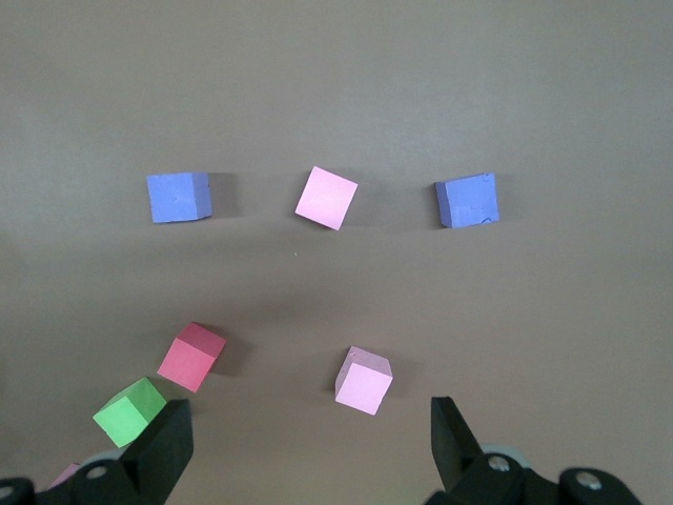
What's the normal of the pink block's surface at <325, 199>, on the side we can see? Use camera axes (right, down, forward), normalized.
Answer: (-0.02, 0.16, -0.99)
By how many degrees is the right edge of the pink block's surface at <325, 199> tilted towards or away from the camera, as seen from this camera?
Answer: 3° towards
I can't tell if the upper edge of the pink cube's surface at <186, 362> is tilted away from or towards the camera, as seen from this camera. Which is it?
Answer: towards
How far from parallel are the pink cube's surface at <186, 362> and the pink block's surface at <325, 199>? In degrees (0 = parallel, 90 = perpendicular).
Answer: 0°
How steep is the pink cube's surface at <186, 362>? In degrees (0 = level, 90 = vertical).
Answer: 0°
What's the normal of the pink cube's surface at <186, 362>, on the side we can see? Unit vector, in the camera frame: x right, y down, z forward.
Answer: (-0.02, 0.17, -0.99)
